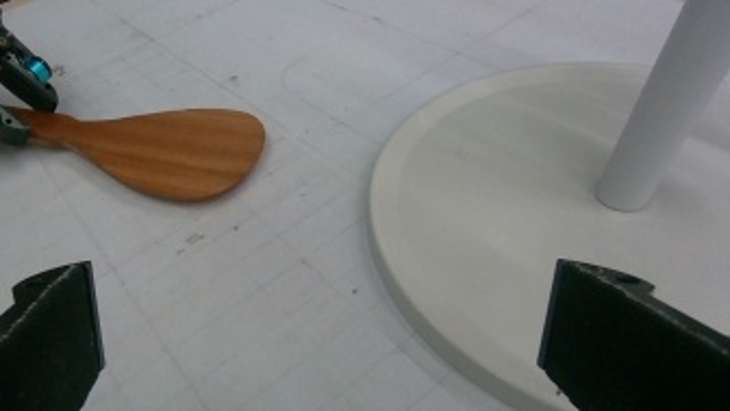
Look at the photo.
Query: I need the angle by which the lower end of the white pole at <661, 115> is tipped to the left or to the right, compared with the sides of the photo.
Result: To the left by 25°.
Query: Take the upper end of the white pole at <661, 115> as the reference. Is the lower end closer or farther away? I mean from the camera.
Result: Farther away.
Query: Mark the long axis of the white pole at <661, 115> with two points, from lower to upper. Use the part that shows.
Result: <619, 210> and <715, 1>
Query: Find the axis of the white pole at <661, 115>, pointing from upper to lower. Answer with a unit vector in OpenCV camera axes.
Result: x=0.06, y=0.76, z=0.65
